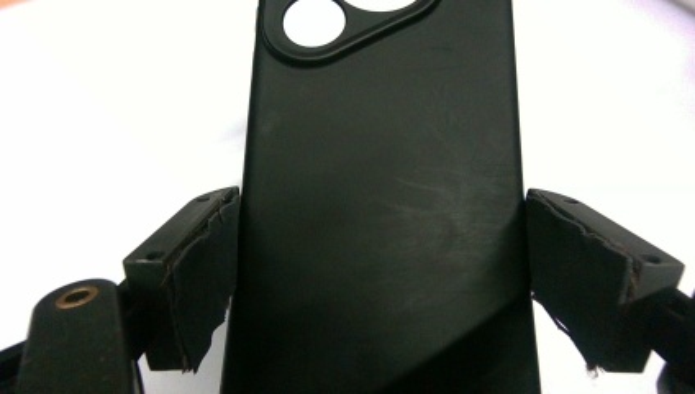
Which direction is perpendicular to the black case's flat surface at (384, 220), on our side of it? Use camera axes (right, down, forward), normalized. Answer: [-0.09, -0.19, -0.98]
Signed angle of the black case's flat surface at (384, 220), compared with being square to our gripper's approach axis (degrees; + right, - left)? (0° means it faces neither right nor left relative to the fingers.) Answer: -6
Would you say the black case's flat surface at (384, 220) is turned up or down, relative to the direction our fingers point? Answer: Up
